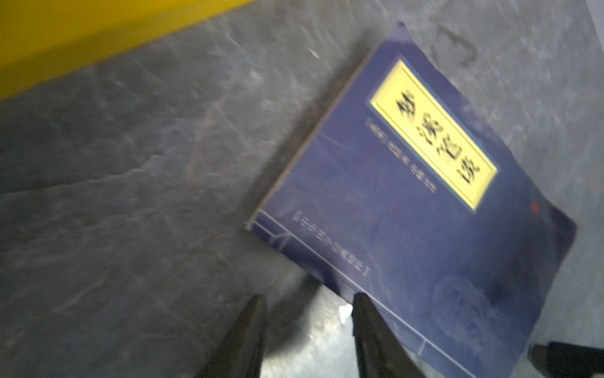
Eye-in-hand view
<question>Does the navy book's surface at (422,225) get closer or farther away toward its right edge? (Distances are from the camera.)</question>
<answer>Farther away</answer>
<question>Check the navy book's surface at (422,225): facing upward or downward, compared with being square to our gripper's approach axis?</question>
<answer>Up</answer>
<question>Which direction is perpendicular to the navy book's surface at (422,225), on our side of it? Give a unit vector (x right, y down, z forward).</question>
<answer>(0.26, -0.04, -0.96)</answer>
